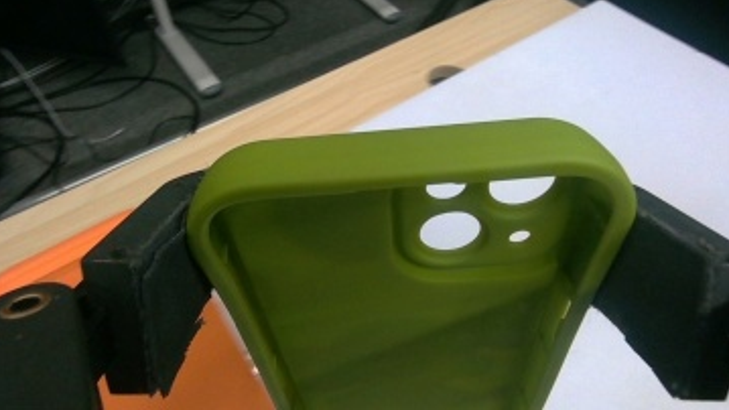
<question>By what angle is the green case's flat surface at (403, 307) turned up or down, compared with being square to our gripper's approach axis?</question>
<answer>Down by 17°</answer>
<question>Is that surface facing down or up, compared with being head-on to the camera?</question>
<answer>Down</answer>
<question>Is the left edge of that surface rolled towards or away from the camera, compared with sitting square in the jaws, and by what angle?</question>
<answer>Towards by 3°</answer>
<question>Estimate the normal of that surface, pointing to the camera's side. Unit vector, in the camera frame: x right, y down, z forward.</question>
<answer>(0.06, 0.63, -0.77)</answer>
